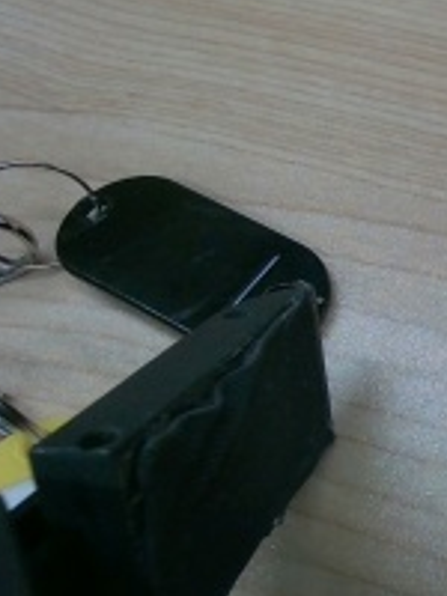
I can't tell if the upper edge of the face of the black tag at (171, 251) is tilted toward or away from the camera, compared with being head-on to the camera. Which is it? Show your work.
Normal (right, down, forward): [-0.41, -0.45, -0.80]
Result: Away
